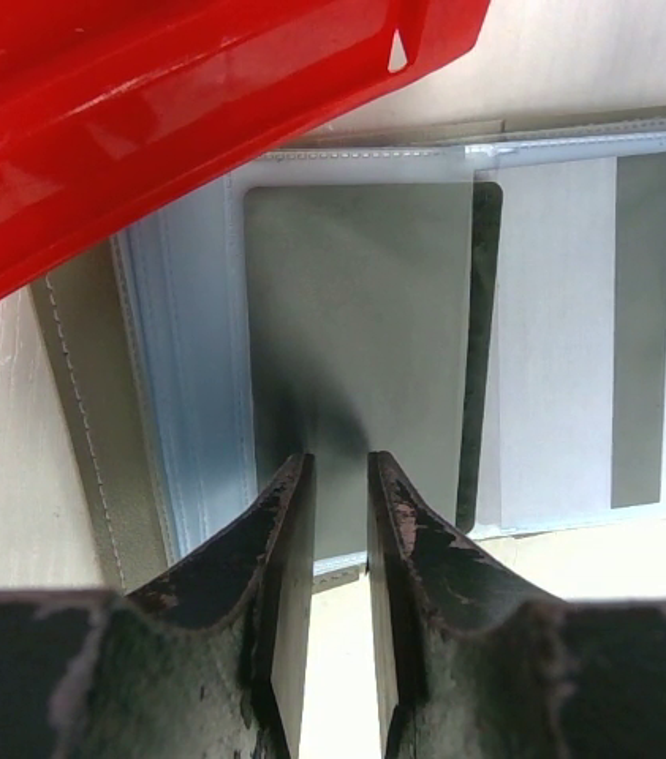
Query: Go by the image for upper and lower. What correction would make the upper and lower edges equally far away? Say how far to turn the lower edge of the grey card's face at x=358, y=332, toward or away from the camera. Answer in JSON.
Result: {"turn": "toward", "degrees": 14}
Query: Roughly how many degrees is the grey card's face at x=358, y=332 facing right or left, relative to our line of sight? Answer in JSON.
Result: {"direction": "right", "degrees": 22}
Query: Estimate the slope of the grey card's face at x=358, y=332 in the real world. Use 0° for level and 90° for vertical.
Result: 4 deg.
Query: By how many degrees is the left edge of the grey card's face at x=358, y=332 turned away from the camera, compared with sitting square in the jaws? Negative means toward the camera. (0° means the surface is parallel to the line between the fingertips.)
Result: -20
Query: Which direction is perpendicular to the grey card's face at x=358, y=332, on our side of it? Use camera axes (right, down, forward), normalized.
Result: (0.32, 0.29, -0.90)
